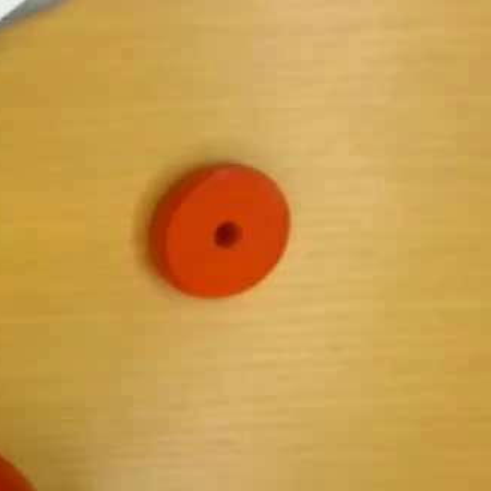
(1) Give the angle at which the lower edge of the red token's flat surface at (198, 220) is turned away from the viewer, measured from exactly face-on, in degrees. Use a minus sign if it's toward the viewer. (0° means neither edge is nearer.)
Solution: 11
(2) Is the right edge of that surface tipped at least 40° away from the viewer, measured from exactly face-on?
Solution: No.
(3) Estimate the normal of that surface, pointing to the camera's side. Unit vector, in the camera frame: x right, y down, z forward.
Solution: [0.41, 0.20, -0.89]
